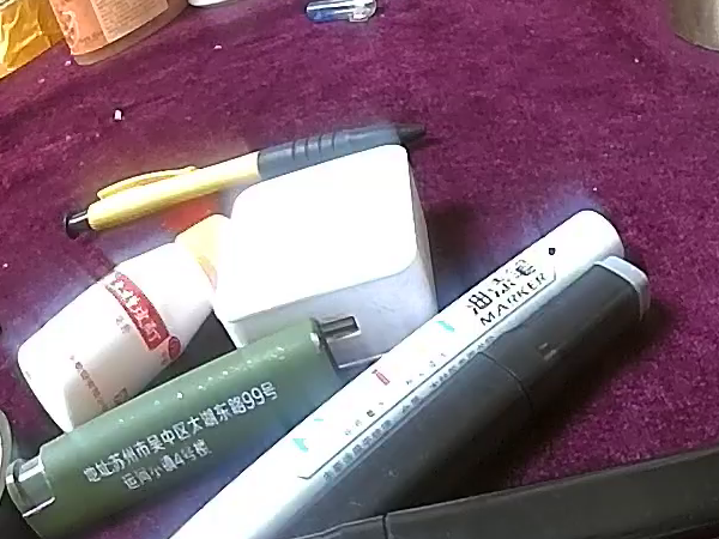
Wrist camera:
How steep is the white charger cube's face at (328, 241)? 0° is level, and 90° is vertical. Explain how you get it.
Normal (right, down, forward): [-0.31, -0.73, -0.61]
Up: [-0.31, -0.73, -0.61]
Result: 0 deg

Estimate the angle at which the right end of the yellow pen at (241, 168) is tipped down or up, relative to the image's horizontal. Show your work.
Ends: right (424, 127); left (64, 224)
Result: up by 15 deg

